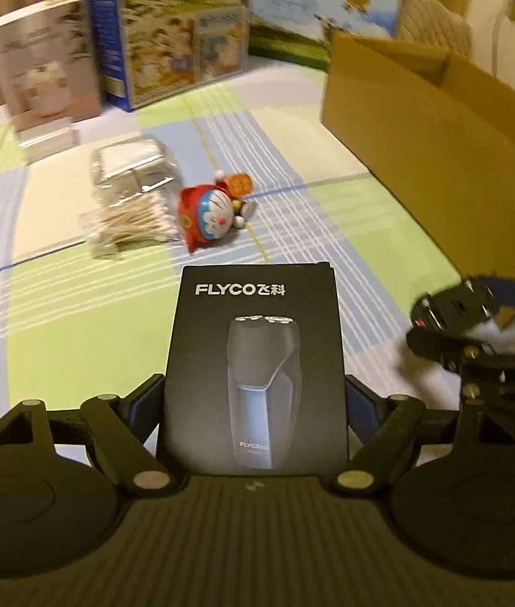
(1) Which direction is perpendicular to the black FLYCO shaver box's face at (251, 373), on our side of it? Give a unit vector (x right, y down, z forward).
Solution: x=-0.04, y=-0.51, z=-0.86
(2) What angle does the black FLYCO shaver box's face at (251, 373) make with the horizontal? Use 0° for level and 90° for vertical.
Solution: 6 degrees
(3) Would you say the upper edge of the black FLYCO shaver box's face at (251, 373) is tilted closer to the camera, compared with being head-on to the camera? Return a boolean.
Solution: false
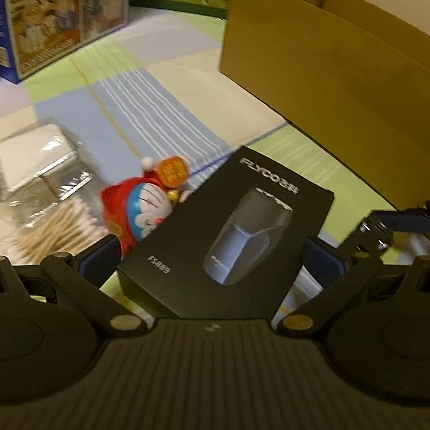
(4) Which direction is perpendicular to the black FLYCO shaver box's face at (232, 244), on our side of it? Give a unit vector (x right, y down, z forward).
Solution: x=0.16, y=-0.56, z=-0.82
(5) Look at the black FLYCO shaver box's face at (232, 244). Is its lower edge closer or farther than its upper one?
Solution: closer
